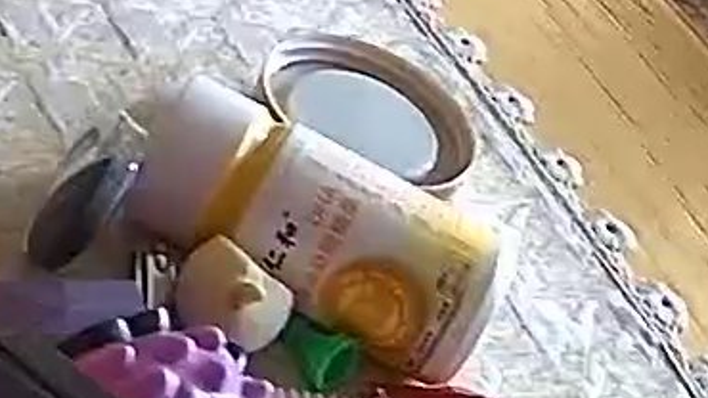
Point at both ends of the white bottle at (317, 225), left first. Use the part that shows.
(148, 121) and (484, 331)
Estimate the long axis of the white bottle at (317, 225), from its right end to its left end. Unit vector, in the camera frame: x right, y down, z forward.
[-0.86, -0.51, -0.02]
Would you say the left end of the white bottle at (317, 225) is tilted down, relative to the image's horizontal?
No.
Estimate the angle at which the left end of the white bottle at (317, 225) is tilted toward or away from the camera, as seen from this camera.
0°.
